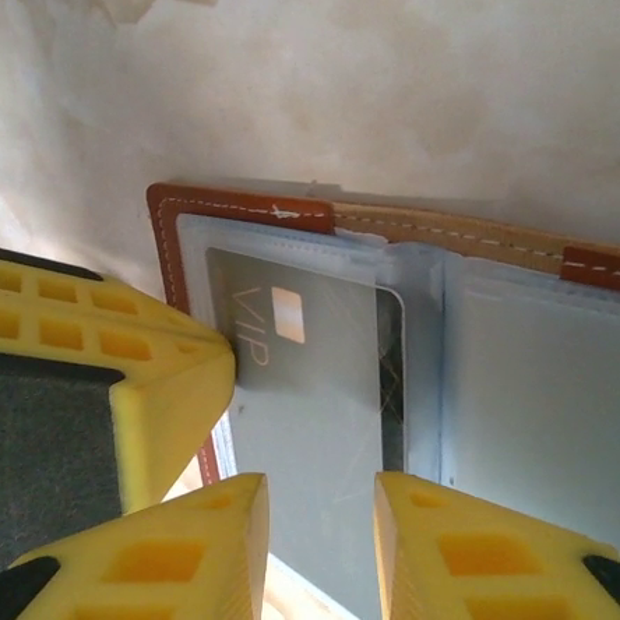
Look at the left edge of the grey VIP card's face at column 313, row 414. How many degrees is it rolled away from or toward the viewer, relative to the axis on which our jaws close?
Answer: away by 42°
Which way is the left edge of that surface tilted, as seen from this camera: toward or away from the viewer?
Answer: away
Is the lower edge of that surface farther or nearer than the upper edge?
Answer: farther
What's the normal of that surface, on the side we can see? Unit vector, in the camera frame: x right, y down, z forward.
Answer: x=-0.68, y=0.31, z=-0.66
